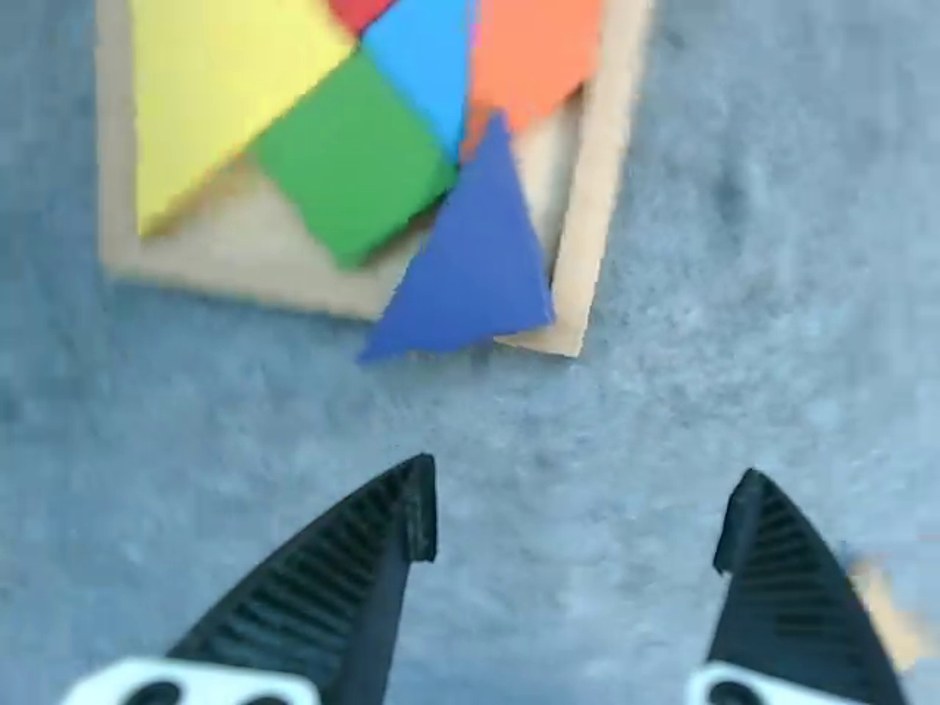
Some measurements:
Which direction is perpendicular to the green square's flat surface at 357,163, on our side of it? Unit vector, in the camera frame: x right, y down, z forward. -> (-0.12, 0.28, -0.95)
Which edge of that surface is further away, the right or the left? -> The left edge.
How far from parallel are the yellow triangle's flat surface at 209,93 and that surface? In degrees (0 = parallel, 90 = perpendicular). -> 0 degrees.
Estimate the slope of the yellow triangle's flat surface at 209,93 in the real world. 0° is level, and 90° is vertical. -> 1 degree.
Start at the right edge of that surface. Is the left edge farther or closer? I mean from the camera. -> Farther.
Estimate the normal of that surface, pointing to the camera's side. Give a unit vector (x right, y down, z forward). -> (-0.13, 0.29, -0.95)
